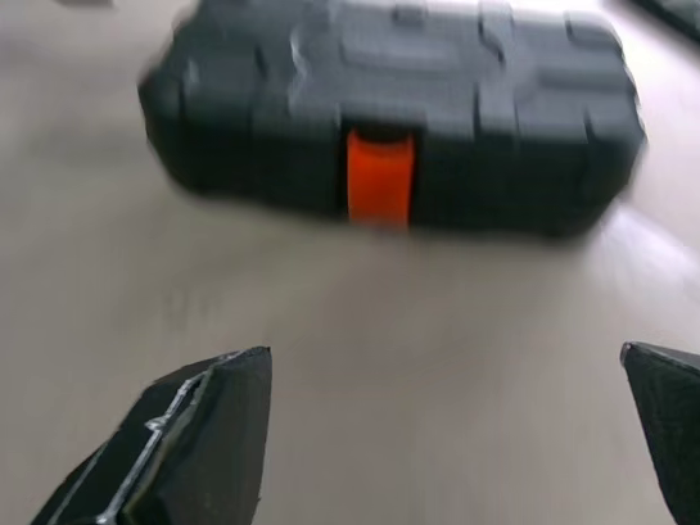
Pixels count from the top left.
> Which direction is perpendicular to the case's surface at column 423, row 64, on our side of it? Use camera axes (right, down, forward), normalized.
(0.01, -0.64, -0.77)
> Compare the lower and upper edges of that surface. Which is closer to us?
the lower edge
